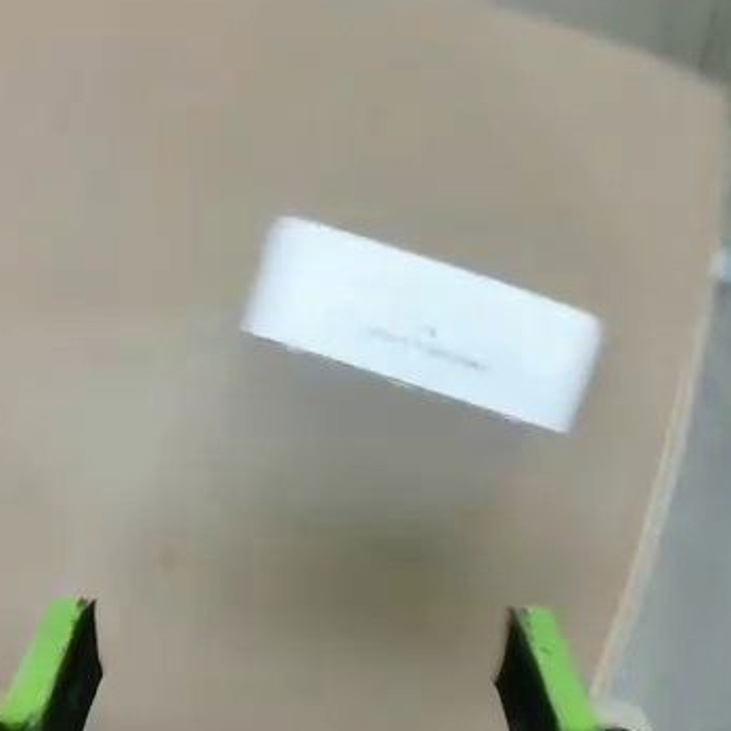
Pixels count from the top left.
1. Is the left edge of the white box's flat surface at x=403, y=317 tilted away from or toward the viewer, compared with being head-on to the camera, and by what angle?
6° toward the viewer
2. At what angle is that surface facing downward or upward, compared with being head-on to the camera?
8° upward
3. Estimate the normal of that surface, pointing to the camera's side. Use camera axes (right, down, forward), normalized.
x=0.05, y=-0.08, z=-1.00
